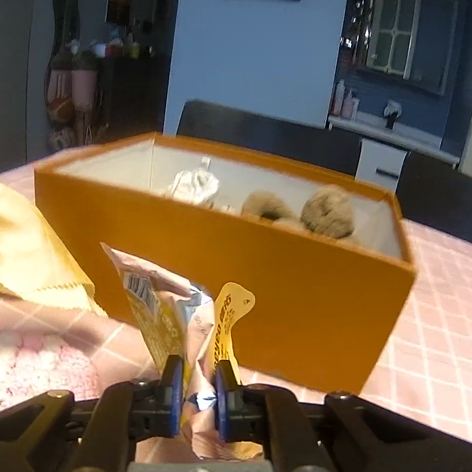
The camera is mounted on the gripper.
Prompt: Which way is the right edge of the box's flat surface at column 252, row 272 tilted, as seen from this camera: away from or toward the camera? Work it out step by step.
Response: Normal (right, down, forward): [-0.26, 0.35, -0.90]
Result: toward

